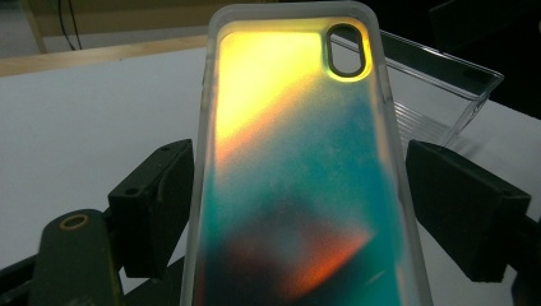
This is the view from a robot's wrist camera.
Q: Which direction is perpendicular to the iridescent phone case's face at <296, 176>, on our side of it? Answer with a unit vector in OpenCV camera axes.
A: x=-0.05, y=-0.36, z=-0.93
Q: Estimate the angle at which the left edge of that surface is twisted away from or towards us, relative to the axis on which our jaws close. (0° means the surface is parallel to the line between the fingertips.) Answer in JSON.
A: {"direction": "away", "degrees": 3}
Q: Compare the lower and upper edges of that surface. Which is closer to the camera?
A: Lower.
